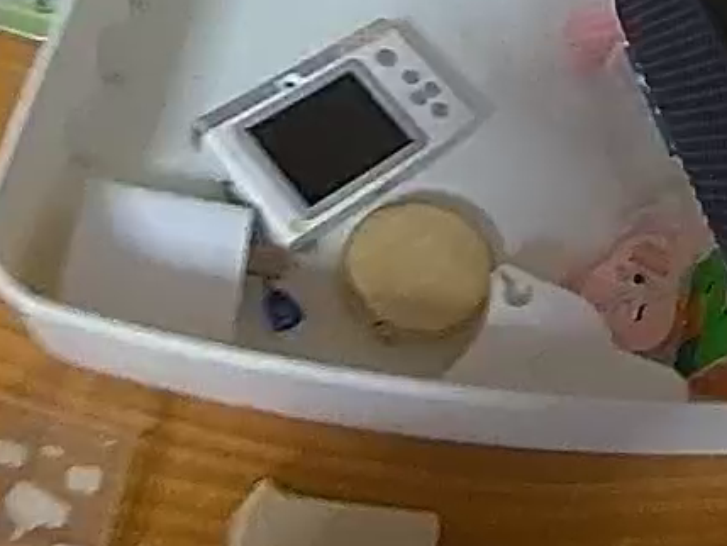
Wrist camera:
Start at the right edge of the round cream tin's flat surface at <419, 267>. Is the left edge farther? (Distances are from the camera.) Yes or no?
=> no
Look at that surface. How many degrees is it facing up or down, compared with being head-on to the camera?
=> up by 19°
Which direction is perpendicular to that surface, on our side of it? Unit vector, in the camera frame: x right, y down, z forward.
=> (0.20, -0.31, -0.93)
